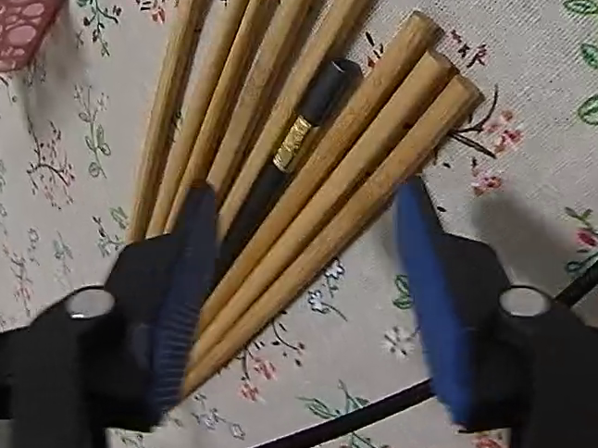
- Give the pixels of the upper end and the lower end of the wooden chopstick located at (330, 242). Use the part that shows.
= (471, 82) and (180, 391)
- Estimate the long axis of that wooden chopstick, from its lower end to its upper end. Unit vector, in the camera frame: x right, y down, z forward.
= x=0.50, y=-0.59, z=-0.64
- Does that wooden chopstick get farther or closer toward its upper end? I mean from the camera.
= Closer
